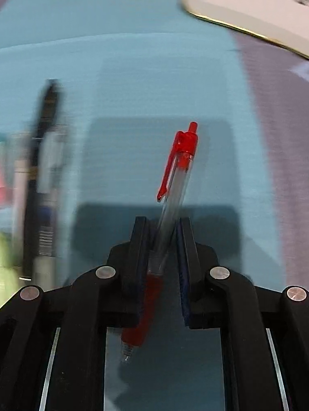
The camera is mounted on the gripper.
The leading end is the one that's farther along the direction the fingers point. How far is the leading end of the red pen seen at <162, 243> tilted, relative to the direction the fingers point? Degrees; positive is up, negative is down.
53
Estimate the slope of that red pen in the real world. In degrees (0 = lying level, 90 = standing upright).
3 deg
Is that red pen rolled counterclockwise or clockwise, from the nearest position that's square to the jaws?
Clockwise
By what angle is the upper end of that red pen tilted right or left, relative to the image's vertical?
Right by 13 deg
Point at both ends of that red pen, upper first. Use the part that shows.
<188, 120> and <134, 362>
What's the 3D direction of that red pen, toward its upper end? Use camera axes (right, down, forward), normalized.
x=0.22, y=-0.96, z=0.19
